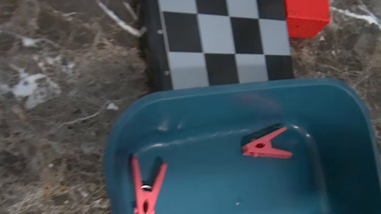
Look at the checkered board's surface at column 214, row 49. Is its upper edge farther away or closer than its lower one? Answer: farther away
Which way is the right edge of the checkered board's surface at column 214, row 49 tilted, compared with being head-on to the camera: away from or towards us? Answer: away from us
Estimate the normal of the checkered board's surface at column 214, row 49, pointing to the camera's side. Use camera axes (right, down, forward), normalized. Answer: x=0.30, y=-0.38, z=-0.87
